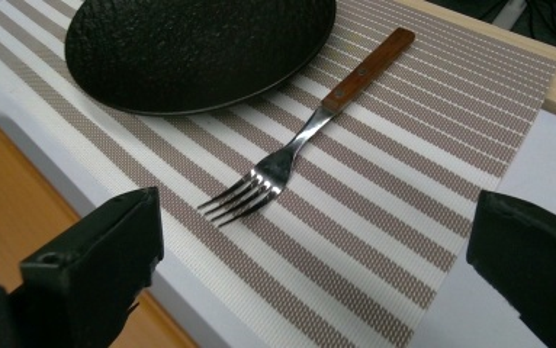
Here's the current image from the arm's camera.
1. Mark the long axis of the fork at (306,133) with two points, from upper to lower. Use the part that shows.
(407,28) and (217,227)
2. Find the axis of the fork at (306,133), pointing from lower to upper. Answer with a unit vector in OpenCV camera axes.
(0.67, -0.71, 0.23)
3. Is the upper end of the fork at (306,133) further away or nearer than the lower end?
further away
